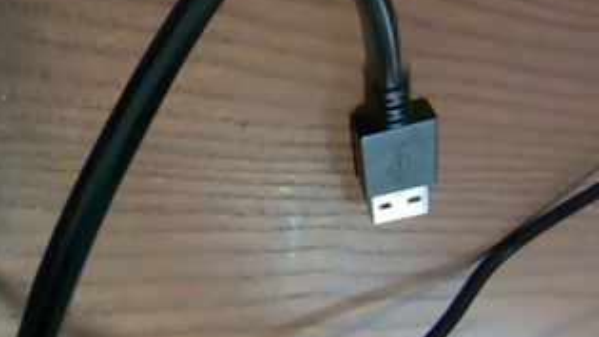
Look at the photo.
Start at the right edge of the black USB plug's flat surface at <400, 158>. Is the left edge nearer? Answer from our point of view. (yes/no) Yes
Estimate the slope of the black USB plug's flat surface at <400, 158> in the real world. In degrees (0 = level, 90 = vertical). 19°
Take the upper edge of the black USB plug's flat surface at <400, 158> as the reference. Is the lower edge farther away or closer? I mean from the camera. Farther away
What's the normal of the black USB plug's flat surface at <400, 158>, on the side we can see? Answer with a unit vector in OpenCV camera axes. x=0.40, y=0.67, z=-0.63
